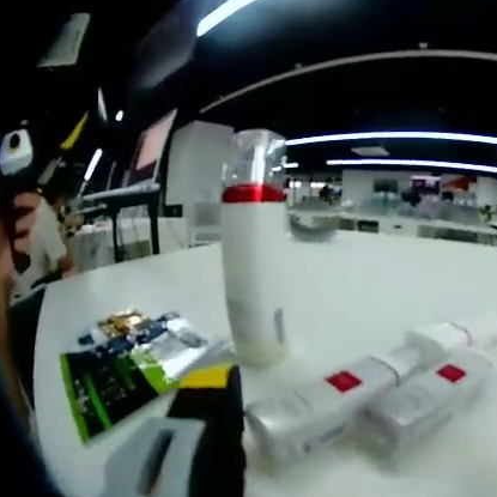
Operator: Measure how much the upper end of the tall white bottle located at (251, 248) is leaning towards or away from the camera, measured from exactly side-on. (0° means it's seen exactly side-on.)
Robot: Towards the camera by 7°
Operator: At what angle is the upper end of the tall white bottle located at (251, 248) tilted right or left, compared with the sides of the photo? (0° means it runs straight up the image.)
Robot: Left by 1°
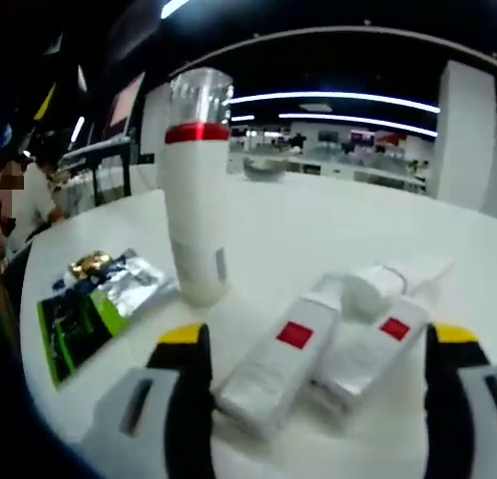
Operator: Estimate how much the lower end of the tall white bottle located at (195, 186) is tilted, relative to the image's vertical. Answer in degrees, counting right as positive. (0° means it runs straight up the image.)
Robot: 0
